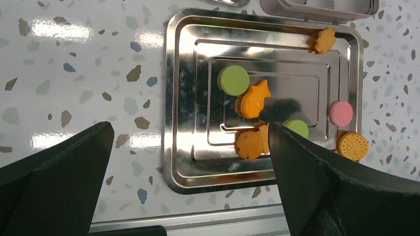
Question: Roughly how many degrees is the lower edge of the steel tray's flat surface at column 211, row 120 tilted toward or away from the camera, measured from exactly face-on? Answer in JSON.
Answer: {"direction": "away", "degrees": 9}

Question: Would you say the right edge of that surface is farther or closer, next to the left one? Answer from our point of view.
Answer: farther

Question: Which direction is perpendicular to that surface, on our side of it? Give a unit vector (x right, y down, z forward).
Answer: (0.34, 0.14, -0.93)

